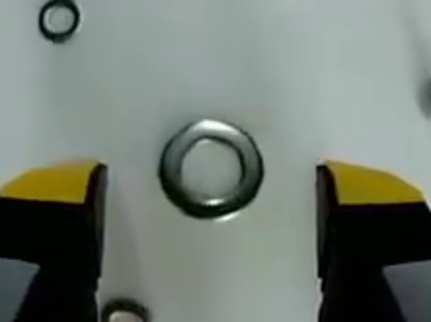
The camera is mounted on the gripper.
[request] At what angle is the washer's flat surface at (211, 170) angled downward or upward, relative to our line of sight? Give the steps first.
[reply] Normal (right, down, forward): (0.01, 0.05, -1.00)
Result: Down by 4°
